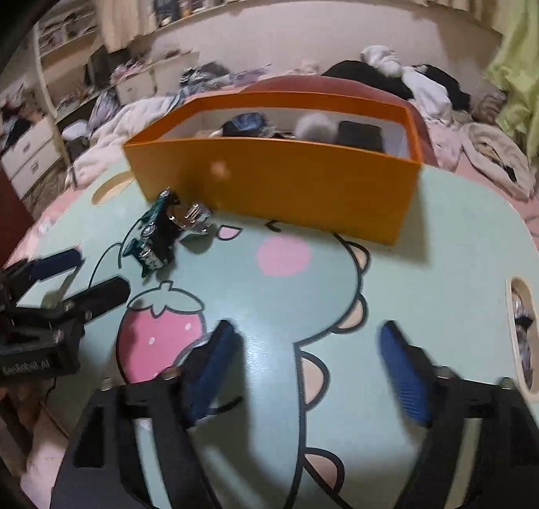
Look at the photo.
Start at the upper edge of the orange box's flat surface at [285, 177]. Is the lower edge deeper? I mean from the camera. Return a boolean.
true

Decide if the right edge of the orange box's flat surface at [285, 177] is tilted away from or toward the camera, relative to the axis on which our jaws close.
toward the camera

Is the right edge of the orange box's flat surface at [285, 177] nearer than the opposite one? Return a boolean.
true

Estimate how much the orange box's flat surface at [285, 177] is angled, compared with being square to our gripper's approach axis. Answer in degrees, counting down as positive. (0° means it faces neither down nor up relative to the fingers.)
40

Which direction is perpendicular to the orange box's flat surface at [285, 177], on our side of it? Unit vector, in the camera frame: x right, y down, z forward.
[-0.35, 0.77, -0.53]

